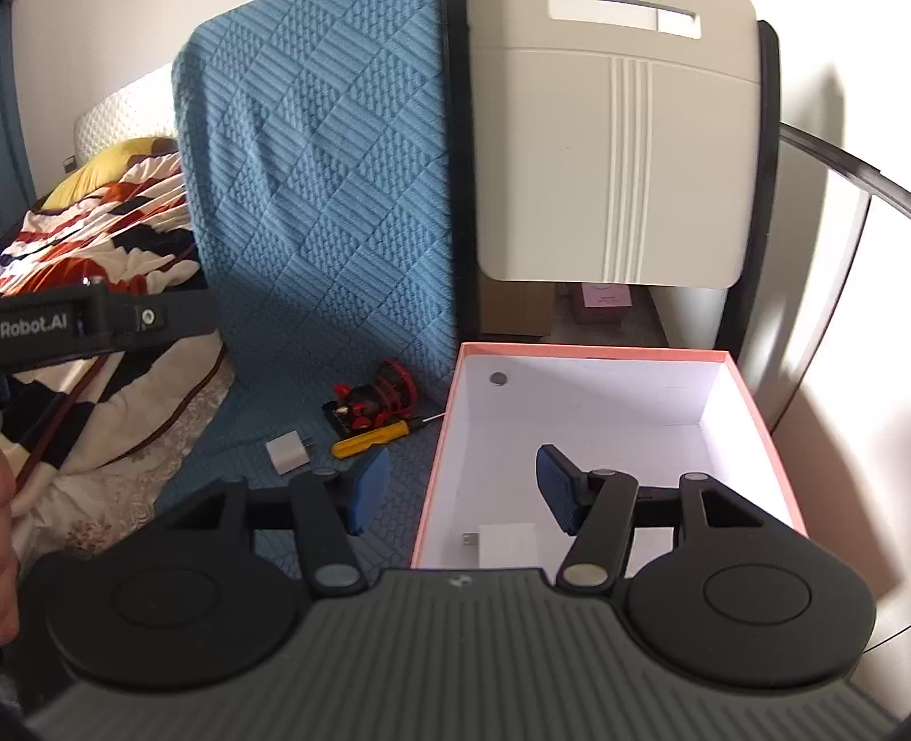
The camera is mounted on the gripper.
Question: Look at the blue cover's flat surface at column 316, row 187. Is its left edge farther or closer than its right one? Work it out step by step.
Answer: Normal (right, down, forward): (-0.20, 0.56, -0.80)
Result: farther

